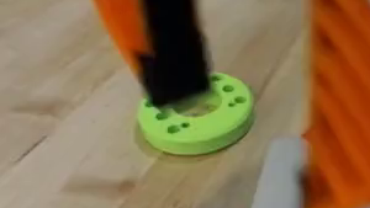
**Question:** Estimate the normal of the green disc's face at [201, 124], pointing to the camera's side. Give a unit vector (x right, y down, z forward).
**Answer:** (-0.14, -0.75, -0.65)

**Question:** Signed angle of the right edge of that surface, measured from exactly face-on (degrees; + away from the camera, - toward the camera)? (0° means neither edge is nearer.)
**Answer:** -11

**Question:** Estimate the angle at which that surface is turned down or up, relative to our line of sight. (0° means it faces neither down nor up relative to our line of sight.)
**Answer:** Up by 47°

